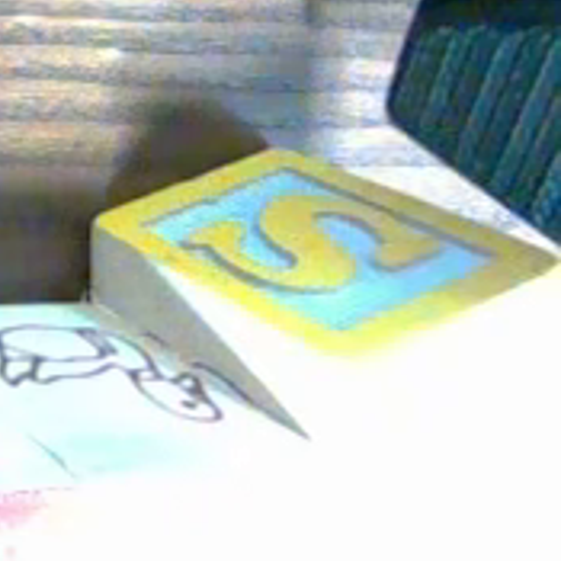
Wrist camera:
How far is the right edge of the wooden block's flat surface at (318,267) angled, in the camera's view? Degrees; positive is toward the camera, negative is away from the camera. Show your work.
Normal (right, down, forward): [0.05, -0.83, -0.55]
Result: -7
